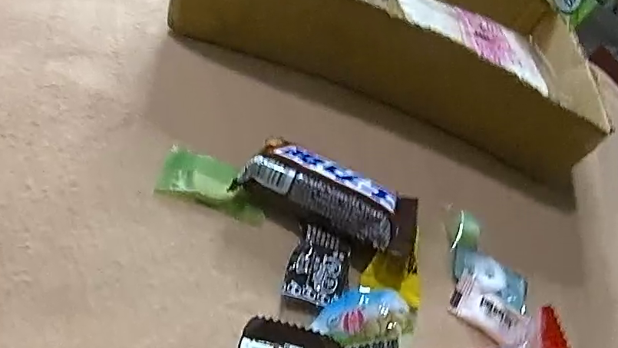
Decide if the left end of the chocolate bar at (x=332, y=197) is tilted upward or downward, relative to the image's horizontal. upward
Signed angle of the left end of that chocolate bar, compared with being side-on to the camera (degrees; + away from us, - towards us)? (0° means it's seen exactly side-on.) -3
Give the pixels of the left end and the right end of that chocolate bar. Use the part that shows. (x=246, y=155) and (x=417, y=242)
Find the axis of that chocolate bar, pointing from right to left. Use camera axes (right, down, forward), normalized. x=-0.90, y=-0.44, z=0.01
